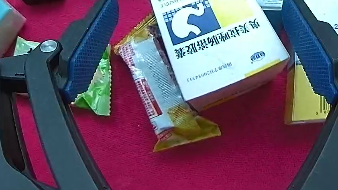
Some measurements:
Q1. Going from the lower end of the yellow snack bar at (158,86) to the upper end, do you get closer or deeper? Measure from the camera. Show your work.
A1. Ends: upper (129,22); lower (192,148)
Axis, lower to upper (right, down, forward): (-0.42, -0.88, 0.22)
Result: deeper

